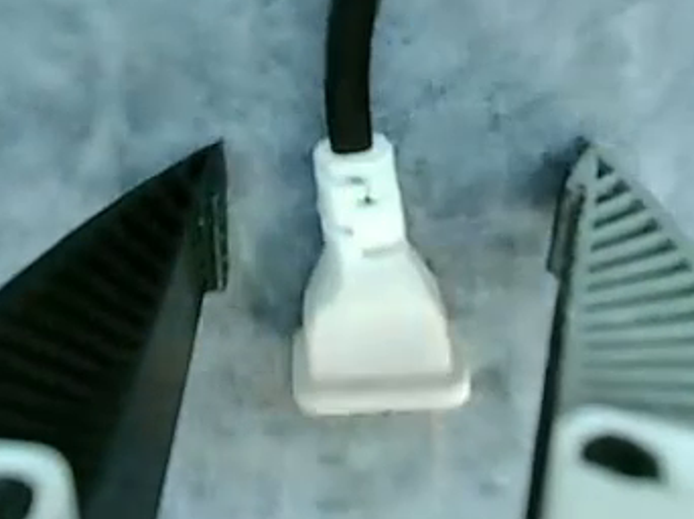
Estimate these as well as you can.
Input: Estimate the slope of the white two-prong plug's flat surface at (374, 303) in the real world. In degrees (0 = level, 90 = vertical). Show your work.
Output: Normal (right, down, forward): x=0.05, y=0.61, z=-0.79
Up: x=0.04, y=0.67, z=-0.74
Result: 5 deg
